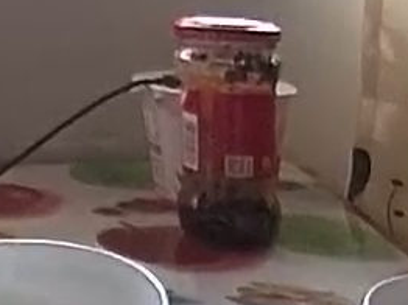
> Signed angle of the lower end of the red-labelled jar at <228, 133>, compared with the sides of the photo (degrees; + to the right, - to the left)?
1
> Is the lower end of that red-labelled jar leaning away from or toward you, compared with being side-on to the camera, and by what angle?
11° away
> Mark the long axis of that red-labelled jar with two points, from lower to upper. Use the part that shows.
<228, 250> and <223, 16>
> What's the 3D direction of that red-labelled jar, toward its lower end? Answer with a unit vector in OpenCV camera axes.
[-0.01, 0.98, 0.21]
